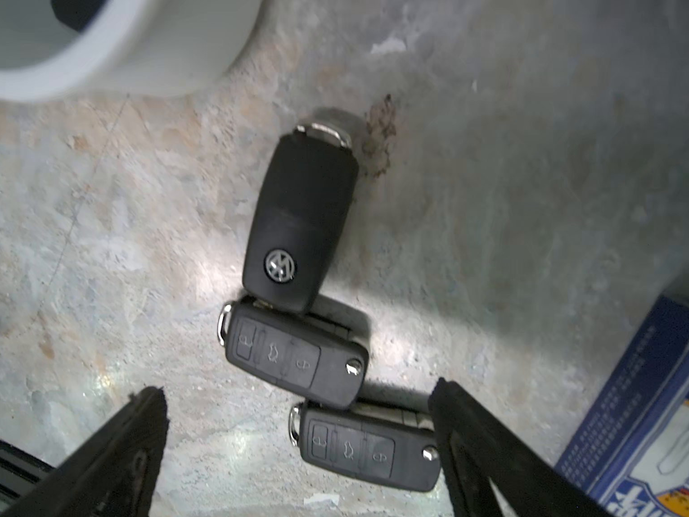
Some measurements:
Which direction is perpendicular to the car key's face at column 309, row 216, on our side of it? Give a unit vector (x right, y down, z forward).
(-0.05, 0.22, -0.98)

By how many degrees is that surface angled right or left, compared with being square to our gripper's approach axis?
11° left

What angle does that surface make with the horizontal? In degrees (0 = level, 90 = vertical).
1°

